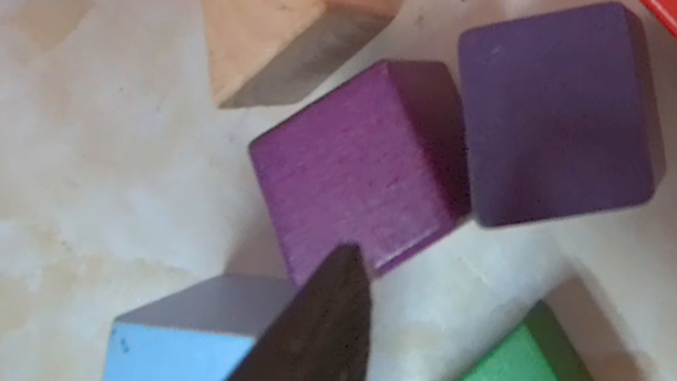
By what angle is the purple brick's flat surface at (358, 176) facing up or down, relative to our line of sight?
Down by 8°.
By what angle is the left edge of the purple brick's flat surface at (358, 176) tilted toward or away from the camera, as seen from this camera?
Away by 26°.
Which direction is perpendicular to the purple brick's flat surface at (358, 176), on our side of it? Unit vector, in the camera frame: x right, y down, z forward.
[-0.45, 0.13, -0.88]
